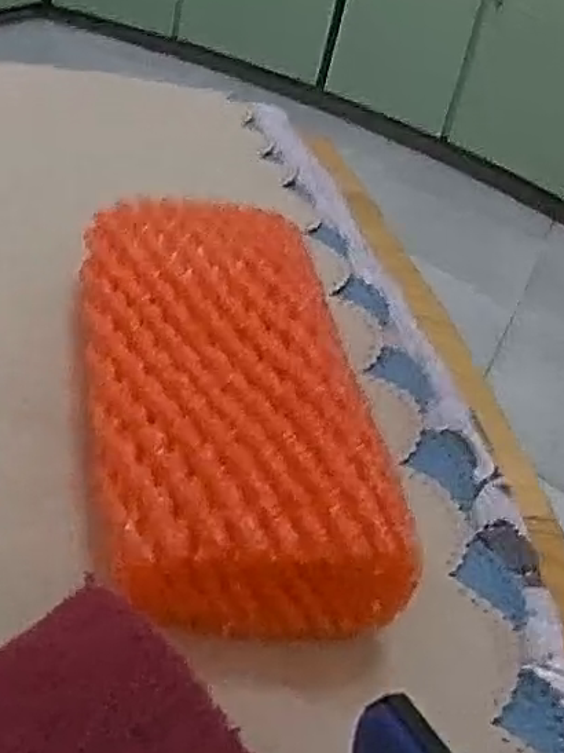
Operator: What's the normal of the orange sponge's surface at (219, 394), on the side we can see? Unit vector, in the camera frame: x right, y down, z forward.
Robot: x=0.09, y=-0.78, z=-0.61
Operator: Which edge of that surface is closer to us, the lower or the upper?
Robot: lower
